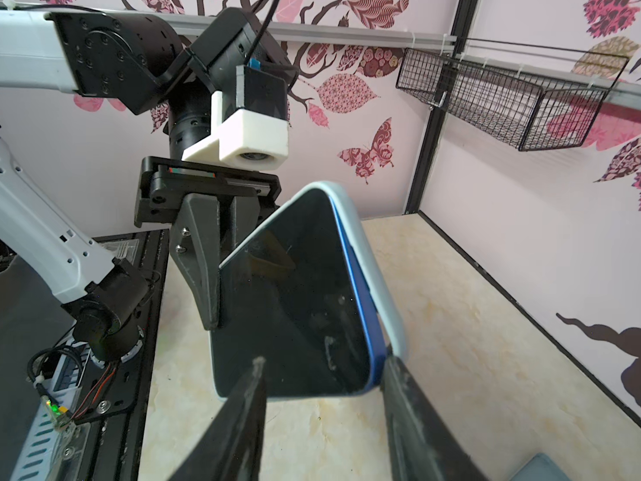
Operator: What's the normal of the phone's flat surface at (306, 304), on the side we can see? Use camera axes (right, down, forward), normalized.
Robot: [-0.77, 0.01, -0.64]
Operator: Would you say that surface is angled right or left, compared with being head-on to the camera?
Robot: left
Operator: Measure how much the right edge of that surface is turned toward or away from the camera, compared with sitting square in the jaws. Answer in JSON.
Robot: {"direction": "toward", "degrees": 50}
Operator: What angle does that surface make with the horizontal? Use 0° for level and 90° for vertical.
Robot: 72 degrees
